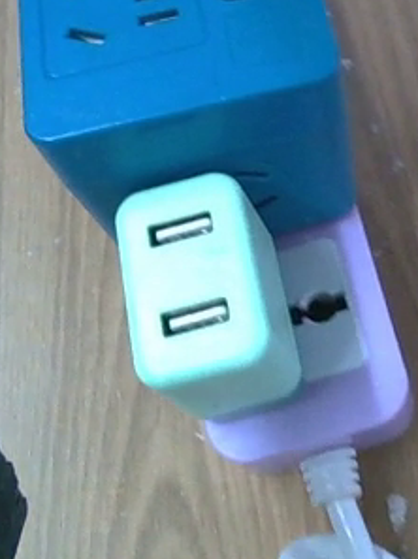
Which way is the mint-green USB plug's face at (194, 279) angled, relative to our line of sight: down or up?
up
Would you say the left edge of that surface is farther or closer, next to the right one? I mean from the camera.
farther
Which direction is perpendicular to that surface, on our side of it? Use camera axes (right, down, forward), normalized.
[-0.19, -0.31, -0.93]
